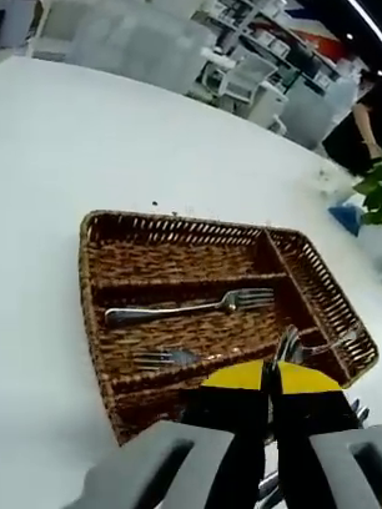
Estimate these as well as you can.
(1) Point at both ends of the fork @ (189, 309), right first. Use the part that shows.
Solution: (273, 294) and (105, 319)
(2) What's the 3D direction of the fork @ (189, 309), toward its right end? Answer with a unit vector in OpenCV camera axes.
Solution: x=0.90, y=-0.03, z=0.43
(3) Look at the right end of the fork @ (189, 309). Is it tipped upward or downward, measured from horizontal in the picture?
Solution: Up
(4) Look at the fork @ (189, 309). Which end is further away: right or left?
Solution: Right
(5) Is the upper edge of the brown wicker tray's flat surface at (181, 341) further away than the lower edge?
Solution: Yes
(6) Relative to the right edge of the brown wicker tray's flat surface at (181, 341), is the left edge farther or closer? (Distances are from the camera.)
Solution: Closer
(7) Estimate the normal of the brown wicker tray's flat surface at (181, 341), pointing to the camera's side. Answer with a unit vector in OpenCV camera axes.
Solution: x=0.38, y=-0.60, z=-0.70
